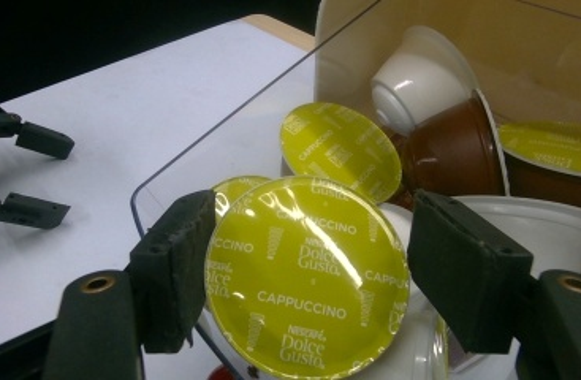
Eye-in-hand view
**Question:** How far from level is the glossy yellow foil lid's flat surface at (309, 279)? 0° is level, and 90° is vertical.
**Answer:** 29°

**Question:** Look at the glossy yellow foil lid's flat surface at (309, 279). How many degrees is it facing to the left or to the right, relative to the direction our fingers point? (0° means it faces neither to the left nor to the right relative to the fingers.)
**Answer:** 2° to the left

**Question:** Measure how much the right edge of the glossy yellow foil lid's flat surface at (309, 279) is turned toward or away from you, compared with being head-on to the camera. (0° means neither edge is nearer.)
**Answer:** 3° away from me

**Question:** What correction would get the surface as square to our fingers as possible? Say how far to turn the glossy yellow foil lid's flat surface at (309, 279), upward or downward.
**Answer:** turn it 31° downward

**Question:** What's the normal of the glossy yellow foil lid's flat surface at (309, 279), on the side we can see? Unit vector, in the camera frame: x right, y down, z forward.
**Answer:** [0.00, -0.23, -0.97]

